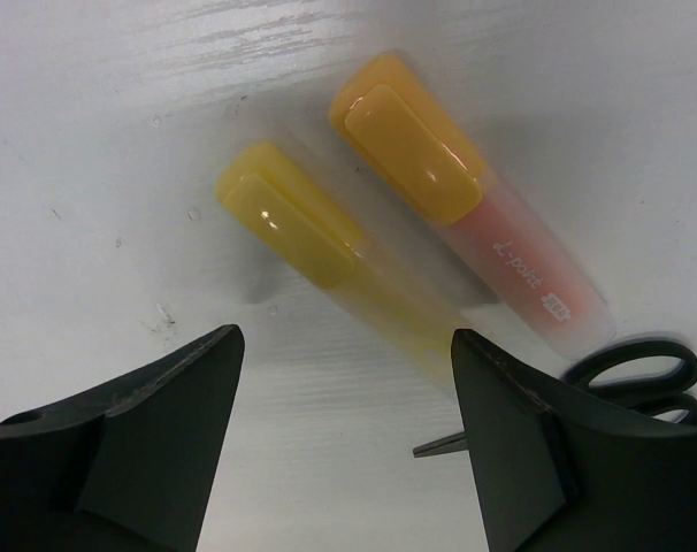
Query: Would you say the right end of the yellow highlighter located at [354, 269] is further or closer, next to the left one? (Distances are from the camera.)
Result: Further.
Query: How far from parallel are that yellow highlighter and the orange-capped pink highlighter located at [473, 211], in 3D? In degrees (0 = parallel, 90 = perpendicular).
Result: 1 degree.
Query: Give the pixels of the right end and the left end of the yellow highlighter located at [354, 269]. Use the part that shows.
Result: [474, 372] and [231, 164]
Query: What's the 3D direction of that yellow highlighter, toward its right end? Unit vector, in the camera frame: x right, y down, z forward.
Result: [0.69, 0.58, 0.43]
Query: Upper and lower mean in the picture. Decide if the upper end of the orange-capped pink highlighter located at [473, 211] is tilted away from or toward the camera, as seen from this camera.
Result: Toward the camera.
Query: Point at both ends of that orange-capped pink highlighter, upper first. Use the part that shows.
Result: [352, 77] and [596, 349]
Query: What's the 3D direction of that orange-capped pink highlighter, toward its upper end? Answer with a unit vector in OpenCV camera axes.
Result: [-0.70, -0.58, -0.41]
